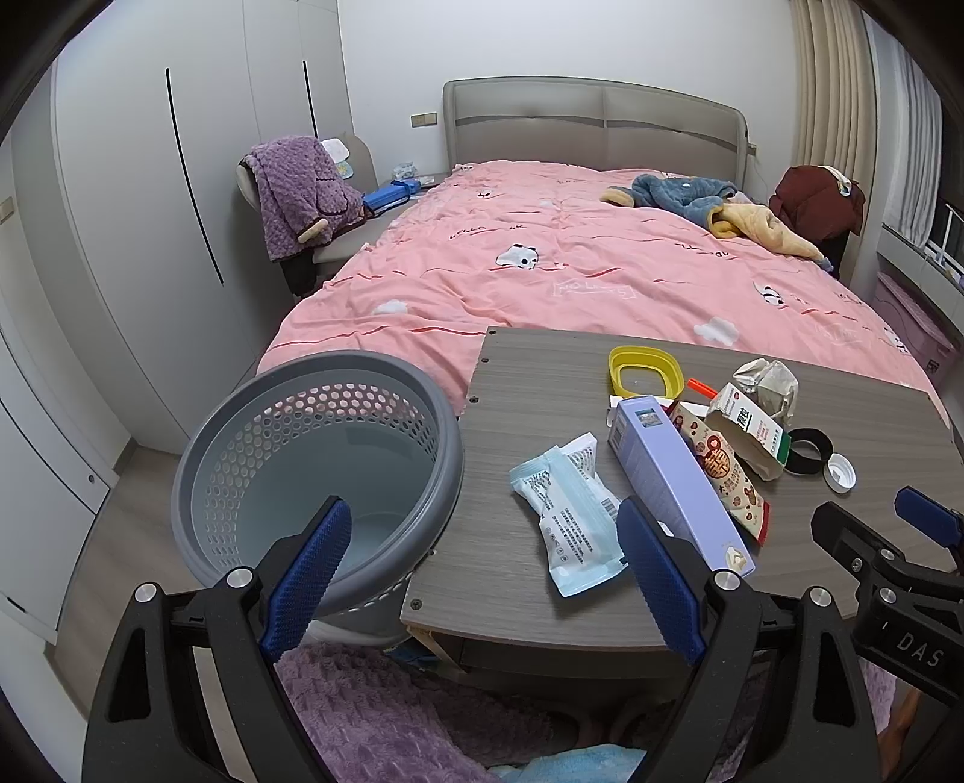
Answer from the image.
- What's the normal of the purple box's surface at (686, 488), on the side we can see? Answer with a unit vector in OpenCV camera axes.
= x=-0.06, y=-0.74, z=-0.67
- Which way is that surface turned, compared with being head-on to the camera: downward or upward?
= upward
